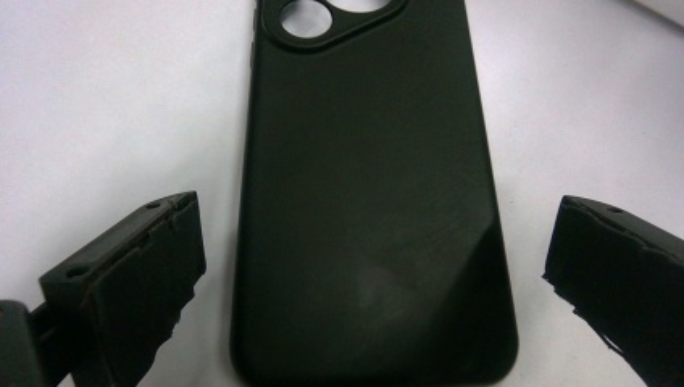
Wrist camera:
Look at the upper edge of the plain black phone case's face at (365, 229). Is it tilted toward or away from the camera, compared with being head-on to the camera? away
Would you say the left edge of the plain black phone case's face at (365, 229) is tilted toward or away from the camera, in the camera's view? toward
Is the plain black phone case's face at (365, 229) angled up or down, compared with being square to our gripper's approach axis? up
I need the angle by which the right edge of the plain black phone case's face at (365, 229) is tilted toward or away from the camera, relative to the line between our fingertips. away by 5°
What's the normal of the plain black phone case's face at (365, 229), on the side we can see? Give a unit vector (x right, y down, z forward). x=0.09, y=-0.29, z=-0.95
